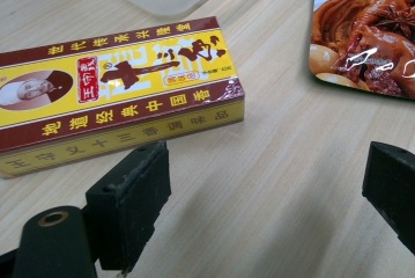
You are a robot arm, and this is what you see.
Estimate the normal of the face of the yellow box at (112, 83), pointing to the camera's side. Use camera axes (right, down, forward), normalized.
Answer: [-0.10, -0.42, -0.90]
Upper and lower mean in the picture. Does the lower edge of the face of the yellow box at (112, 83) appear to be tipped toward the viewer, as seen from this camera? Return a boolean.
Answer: true
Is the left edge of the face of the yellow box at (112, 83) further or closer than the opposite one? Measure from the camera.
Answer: further
